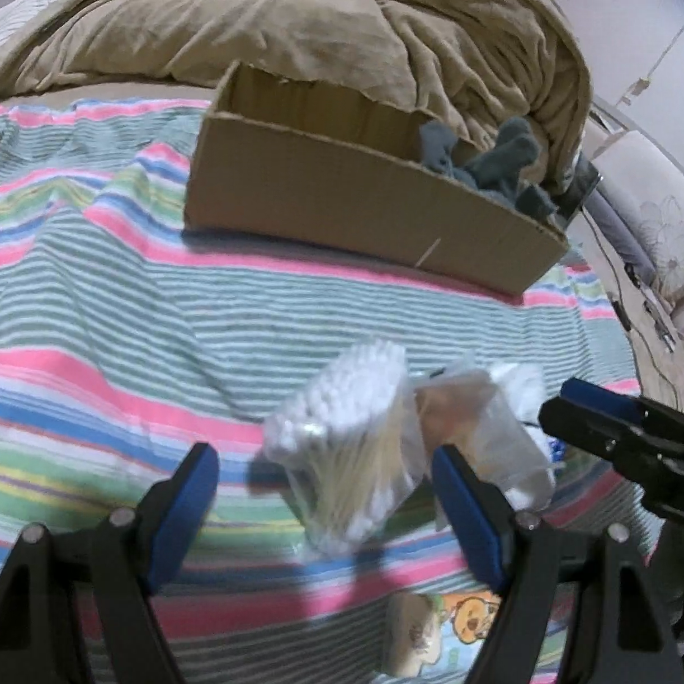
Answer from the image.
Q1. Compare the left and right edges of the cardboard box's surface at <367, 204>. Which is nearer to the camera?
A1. Left.

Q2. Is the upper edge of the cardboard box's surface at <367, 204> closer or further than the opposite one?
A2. Closer.

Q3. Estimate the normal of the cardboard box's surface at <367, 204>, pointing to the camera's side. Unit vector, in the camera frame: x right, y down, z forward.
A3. x=0.09, y=0.89, z=-0.45

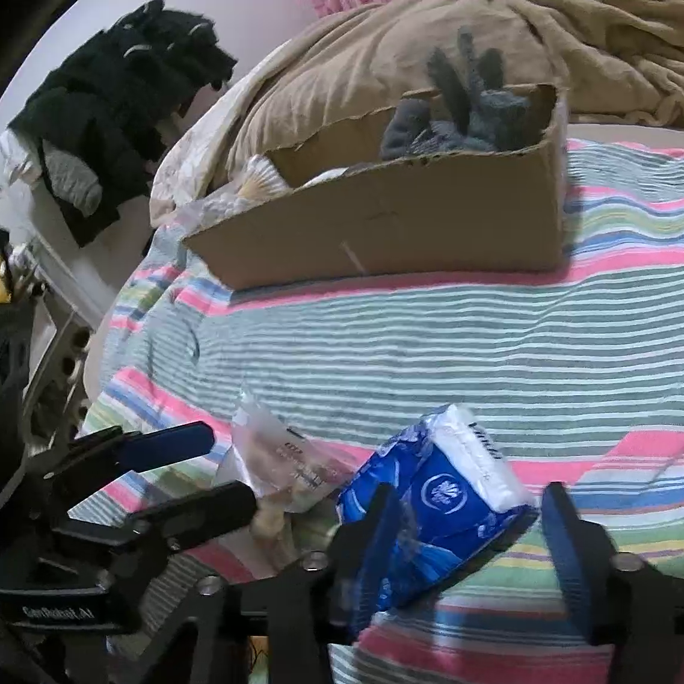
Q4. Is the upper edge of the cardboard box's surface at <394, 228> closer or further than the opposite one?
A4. Closer.

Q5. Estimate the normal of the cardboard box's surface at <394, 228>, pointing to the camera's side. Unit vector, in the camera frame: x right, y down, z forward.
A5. x=-0.36, y=0.83, z=-0.42

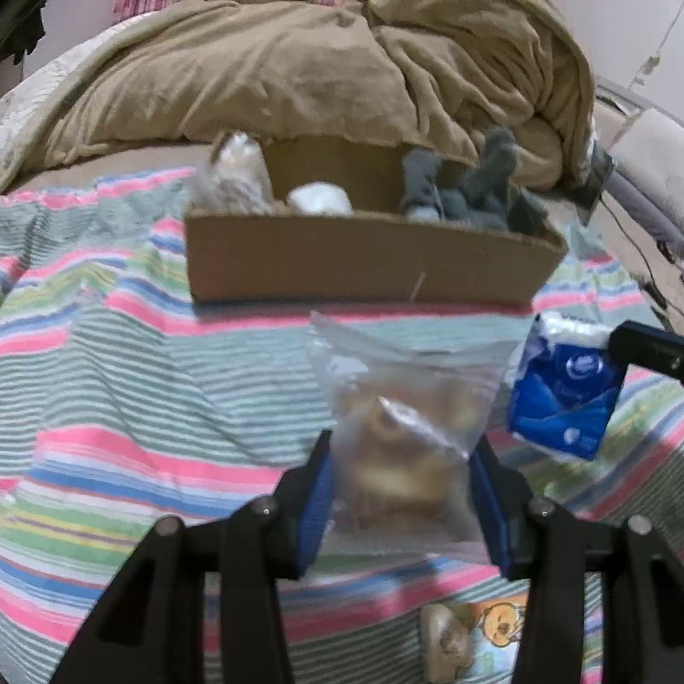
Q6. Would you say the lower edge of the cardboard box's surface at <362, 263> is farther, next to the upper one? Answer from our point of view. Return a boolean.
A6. True

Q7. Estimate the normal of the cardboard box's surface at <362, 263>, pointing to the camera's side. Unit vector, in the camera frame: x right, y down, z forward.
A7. x=0.14, y=0.84, z=-0.53

